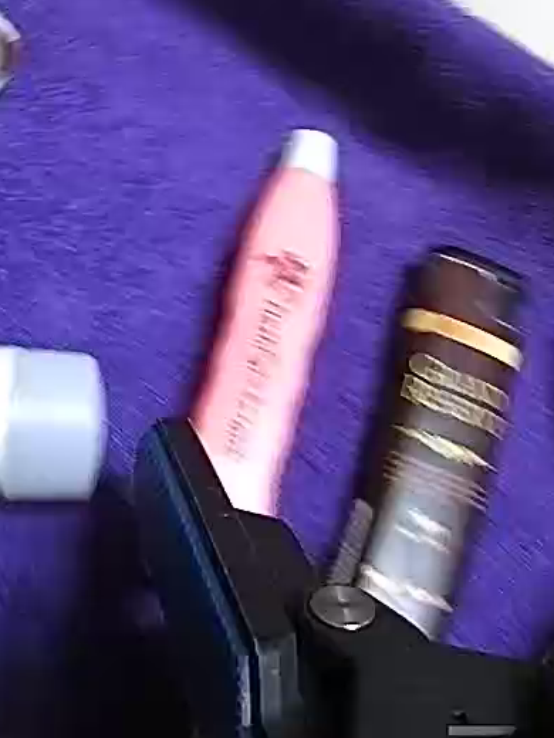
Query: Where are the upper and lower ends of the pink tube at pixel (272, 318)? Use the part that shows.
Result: (316, 131) and (218, 502)
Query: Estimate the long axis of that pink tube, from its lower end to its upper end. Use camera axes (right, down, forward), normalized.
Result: [0.23, -0.88, 0.41]
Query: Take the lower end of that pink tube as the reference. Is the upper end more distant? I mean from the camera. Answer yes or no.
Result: yes
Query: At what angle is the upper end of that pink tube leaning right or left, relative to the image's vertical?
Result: right by 15°
